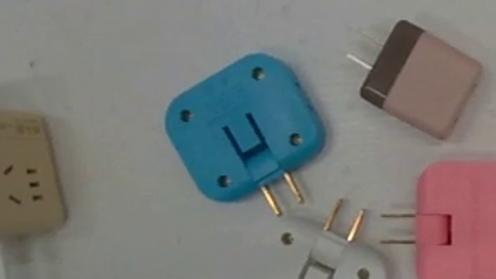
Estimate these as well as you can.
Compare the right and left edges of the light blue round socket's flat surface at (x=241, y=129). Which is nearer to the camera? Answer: right
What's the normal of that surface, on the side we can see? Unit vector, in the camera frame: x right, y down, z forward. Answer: (-0.35, -0.03, -0.94)
